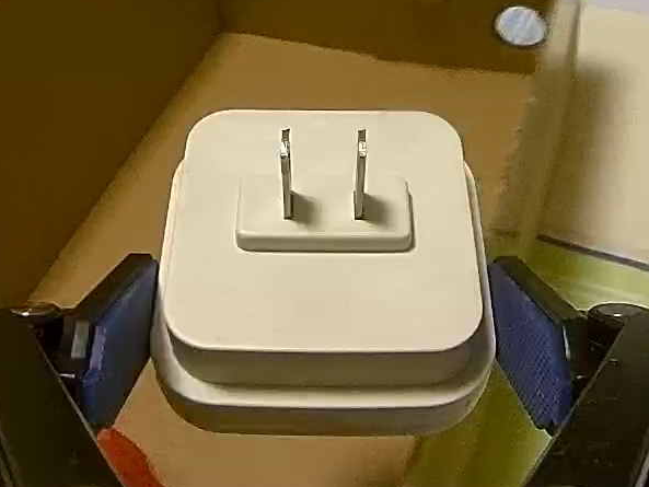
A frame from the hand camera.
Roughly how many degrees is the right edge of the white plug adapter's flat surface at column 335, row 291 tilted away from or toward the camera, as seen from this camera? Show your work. Normal (right, down, forward): [0.00, -0.51, -0.86]
Result: 1° away
